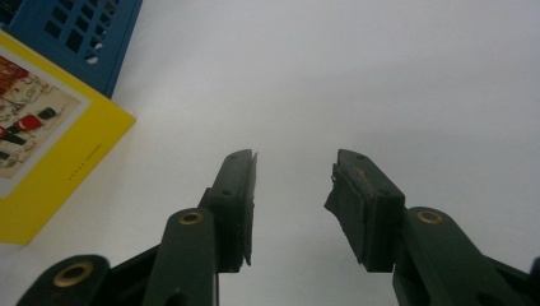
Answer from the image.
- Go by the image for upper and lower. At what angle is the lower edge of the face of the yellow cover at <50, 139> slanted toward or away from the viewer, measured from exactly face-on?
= Away by 31 degrees
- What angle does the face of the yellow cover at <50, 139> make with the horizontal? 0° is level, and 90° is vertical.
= 90 degrees
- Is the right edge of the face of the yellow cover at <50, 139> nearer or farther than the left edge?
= Farther
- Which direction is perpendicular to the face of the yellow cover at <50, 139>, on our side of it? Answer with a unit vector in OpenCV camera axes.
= x=0.67, y=0.53, z=-0.53
